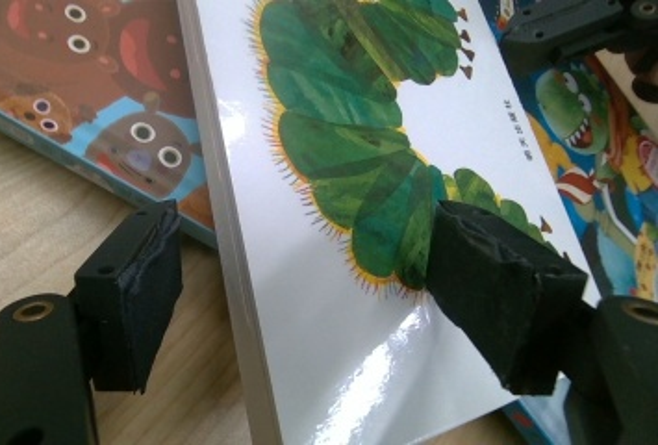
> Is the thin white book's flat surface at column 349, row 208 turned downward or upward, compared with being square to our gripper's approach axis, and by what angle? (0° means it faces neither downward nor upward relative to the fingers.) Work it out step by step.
Normal (right, down, forward): (0.52, -0.31, -0.79)
Fingers: (-0.15, -0.30, 0.94)
Result: up by 37°
